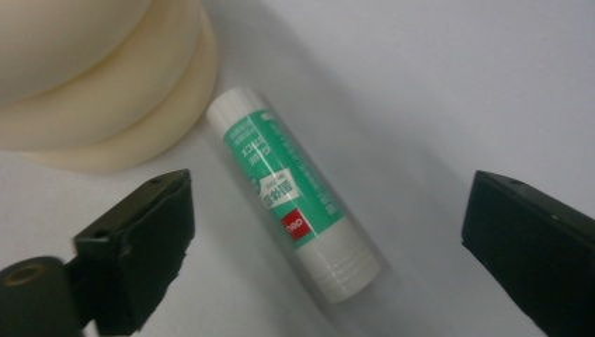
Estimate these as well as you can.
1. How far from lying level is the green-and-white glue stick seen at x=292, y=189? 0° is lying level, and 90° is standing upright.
0 deg
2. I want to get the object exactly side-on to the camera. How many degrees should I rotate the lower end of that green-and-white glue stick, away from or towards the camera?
turn it 8 deg away from the camera
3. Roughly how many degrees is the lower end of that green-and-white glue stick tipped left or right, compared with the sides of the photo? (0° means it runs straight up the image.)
34 deg right
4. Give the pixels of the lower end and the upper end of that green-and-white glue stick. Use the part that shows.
x=360, y=291 and x=226, y=91
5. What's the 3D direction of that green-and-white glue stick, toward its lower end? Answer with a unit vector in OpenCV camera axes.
x=0.56, y=0.81, z=-0.17
